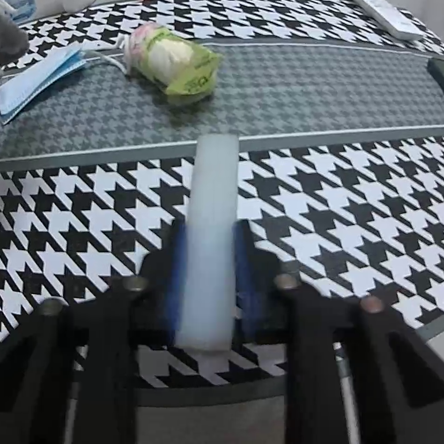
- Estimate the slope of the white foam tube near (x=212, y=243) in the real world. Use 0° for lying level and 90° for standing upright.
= 3°
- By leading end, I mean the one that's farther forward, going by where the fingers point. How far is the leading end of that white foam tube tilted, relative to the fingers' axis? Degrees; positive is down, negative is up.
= -34
